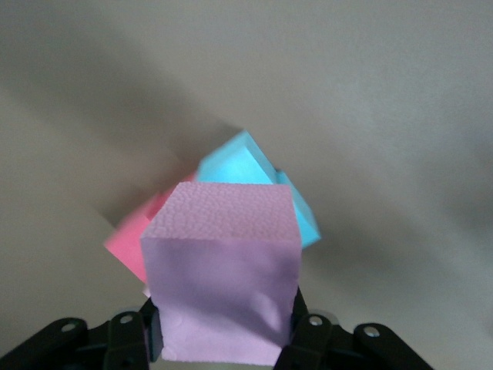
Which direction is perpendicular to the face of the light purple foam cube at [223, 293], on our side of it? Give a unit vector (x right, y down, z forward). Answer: (-0.03, 0.37, -0.93)
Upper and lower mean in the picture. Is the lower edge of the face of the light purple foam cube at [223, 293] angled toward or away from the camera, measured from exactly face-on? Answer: away from the camera
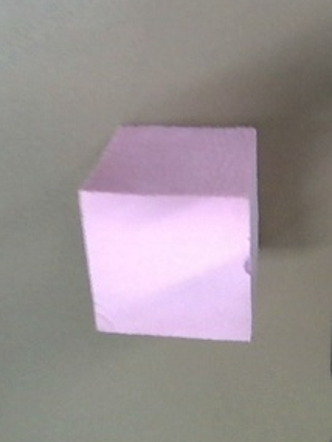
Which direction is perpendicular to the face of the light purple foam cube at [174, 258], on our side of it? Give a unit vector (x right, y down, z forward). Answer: (-0.16, 0.51, -0.84)
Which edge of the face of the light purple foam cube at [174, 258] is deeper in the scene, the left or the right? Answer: the left edge
